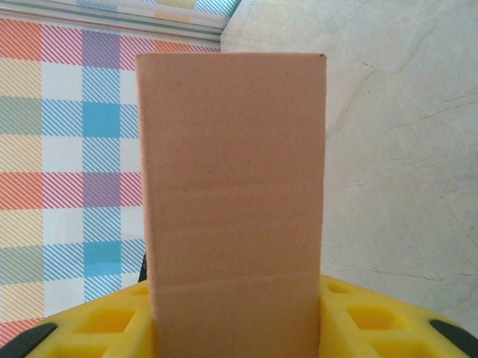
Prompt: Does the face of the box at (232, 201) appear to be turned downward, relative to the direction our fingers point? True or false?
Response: false

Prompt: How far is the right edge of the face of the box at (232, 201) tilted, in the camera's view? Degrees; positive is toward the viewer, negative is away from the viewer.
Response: -7

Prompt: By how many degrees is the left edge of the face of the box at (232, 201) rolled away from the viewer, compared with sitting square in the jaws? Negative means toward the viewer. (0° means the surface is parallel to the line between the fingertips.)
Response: -8

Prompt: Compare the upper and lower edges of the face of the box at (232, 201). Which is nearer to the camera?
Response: upper

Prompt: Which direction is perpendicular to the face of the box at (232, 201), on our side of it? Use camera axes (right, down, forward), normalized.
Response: x=0.15, y=0.13, z=-0.98

